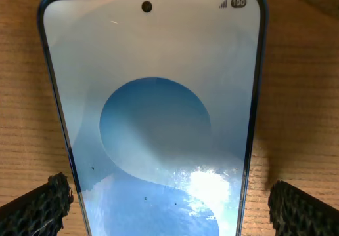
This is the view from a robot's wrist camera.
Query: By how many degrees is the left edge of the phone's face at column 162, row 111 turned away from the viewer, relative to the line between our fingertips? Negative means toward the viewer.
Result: 3
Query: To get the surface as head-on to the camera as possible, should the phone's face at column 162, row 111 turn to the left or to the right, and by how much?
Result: Turn it to the right by 5 degrees.
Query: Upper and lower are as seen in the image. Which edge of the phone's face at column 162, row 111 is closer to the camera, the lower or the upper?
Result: The upper edge.
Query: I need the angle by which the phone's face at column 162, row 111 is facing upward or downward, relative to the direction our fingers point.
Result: Upward by 4 degrees.
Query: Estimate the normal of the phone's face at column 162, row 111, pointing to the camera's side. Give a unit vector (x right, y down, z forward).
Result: x=-0.05, y=0.37, z=-0.93
